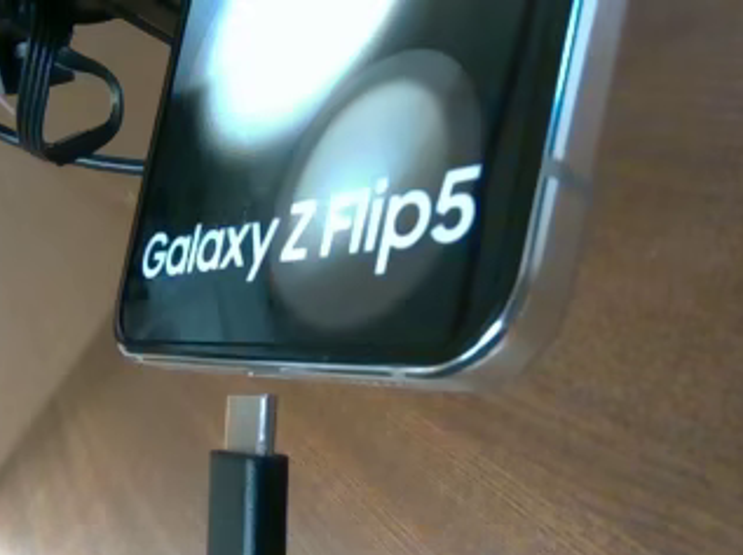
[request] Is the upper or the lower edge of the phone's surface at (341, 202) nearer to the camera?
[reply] Lower.
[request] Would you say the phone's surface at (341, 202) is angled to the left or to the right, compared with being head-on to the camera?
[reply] Left.
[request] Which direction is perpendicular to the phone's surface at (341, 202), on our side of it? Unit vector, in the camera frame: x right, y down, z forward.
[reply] [-0.65, -0.30, -0.70]
